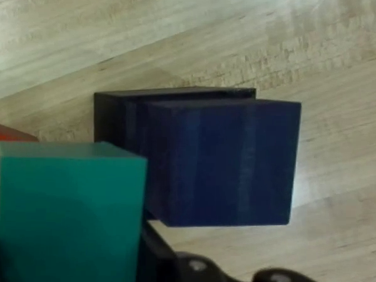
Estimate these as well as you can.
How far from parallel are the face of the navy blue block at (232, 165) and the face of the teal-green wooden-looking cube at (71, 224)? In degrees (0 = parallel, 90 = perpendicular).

6°

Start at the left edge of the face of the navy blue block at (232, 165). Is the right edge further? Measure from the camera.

yep

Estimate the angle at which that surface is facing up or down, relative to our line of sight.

down by 12°

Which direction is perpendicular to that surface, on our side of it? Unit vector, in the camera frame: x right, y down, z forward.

[0.33, 0.14, -0.93]

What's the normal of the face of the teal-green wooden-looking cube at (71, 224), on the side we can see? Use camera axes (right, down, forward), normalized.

[0.34, 0.03, -0.94]

